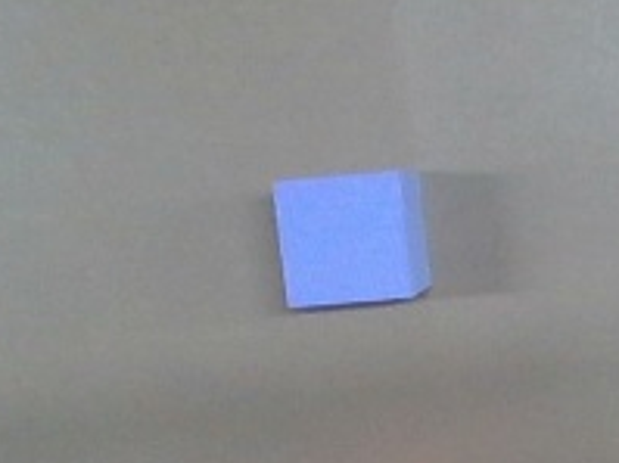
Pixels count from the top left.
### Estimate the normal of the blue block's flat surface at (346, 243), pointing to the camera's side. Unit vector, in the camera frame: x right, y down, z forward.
[-0.28, 0.03, -0.96]

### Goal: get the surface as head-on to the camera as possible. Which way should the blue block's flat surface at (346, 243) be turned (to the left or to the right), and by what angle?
Turn it right by 14°

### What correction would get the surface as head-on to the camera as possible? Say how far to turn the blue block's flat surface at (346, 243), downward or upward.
Turn it up by 2°

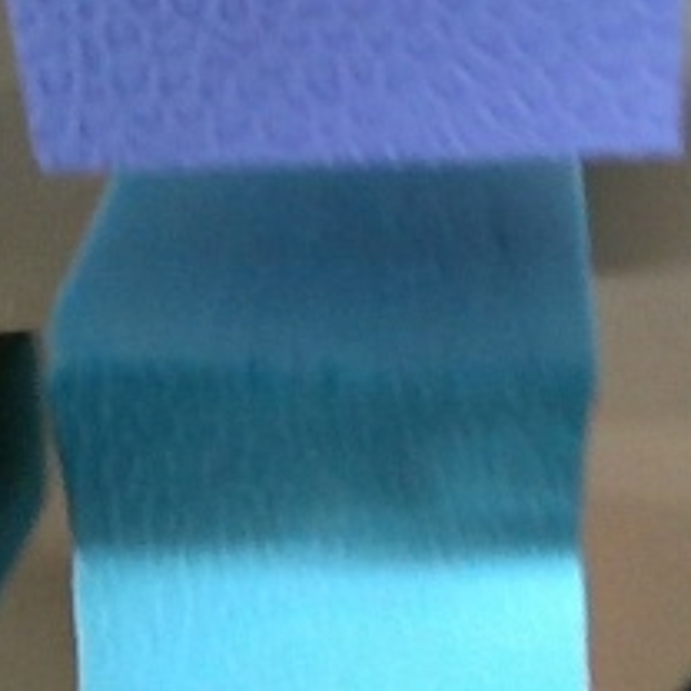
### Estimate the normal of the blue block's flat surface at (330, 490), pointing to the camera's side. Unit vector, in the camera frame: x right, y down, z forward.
[-0.09, 0.59, -0.80]

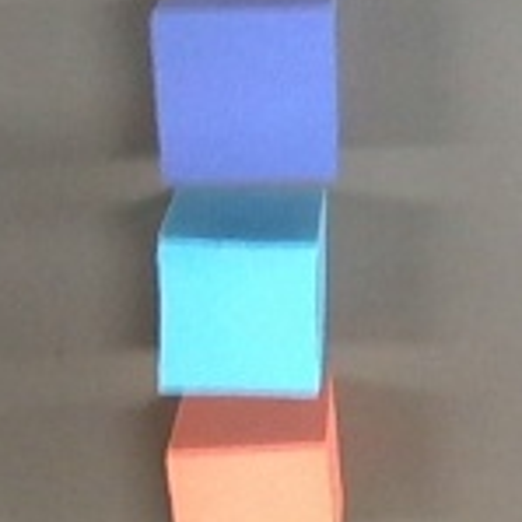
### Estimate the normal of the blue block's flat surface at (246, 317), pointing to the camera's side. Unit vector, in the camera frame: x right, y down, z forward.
[-0.14, 0.38, -0.91]

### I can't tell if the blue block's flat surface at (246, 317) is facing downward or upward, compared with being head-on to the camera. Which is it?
Down

